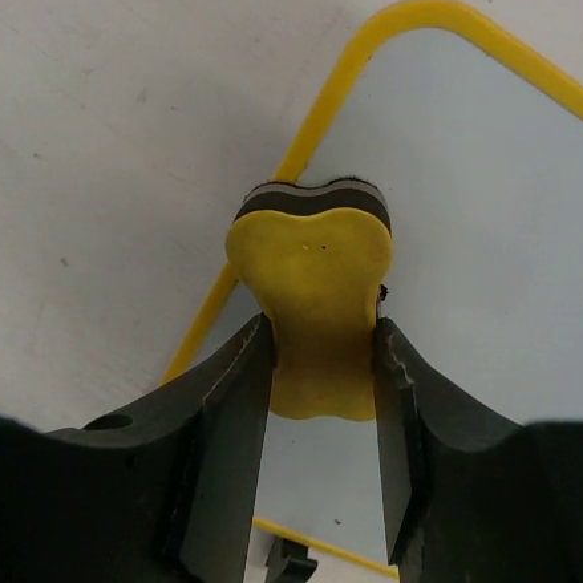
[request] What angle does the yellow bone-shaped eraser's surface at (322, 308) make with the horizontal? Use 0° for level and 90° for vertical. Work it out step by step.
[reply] Normal (right, down, forward): x=-0.11, y=0.56, z=-0.82
Up: x=0.15, y=0.06, z=-0.99
Result: 34°
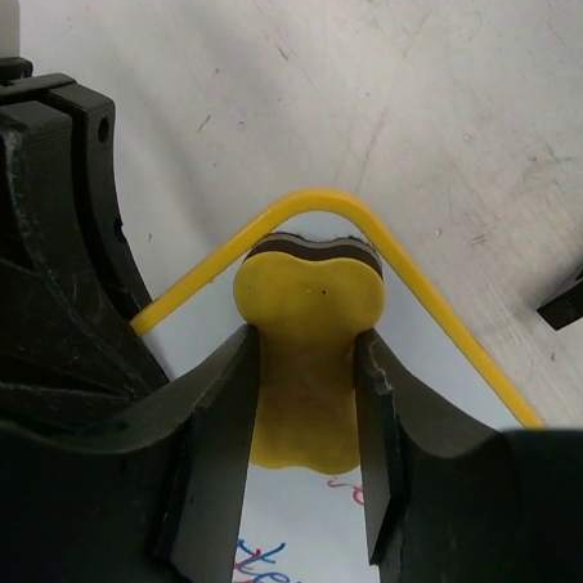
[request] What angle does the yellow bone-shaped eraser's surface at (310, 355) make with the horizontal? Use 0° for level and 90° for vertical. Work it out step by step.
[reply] Normal (right, down, forward): x=-0.14, y=0.36, z=-0.92
Up: x=-0.37, y=0.10, z=-0.92
Result: 20°
